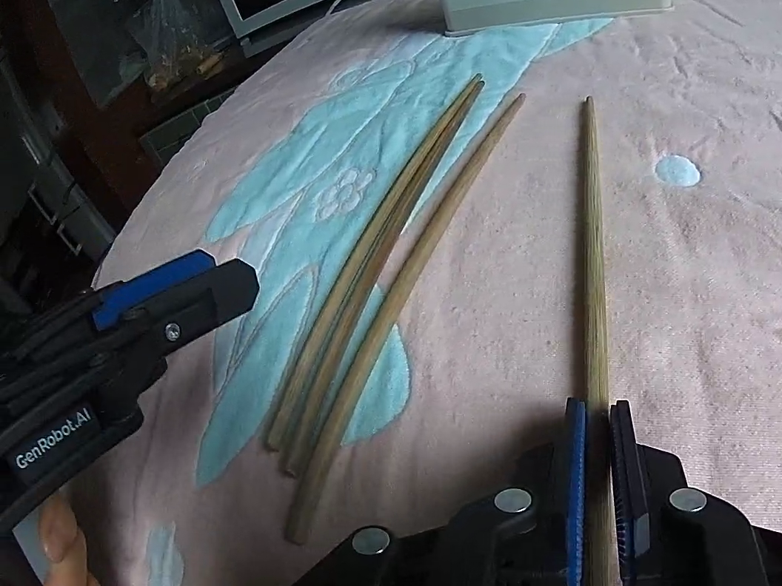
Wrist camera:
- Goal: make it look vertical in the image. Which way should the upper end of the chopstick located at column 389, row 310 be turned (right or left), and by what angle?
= turn it 27 deg left
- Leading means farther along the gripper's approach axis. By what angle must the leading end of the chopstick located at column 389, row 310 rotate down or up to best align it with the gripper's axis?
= turn it 42 deg down
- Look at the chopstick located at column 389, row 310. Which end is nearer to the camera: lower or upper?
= lower
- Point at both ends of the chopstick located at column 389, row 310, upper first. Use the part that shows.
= column 522, row 94 and column 291, row 542
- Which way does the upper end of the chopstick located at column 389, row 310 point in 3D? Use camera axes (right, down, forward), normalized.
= (0.45, -0.81, 0.38)
